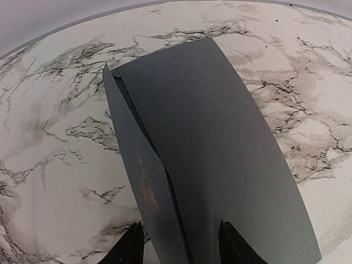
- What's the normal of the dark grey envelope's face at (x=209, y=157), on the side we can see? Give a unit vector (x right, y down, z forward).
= (-0.08, -0.34, -0.94)
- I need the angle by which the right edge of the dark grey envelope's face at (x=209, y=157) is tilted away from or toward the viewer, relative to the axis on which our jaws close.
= 3 degrees toward
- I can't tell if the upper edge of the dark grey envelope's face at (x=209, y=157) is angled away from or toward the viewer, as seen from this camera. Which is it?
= away
